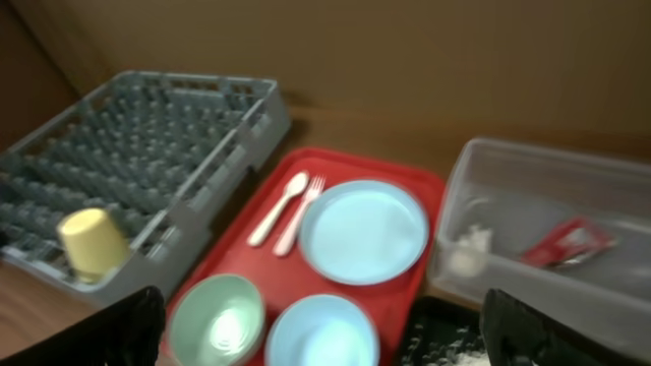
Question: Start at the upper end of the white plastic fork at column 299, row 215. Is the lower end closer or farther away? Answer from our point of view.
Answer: Closer.

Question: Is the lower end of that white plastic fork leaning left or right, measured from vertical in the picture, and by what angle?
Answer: Left by 29 deg.

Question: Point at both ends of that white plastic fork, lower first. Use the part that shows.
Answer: column 277, row 255 and column 321, row 175

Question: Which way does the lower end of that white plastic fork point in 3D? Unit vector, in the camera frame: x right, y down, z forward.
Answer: [-0.37, 0.71, -0.60]

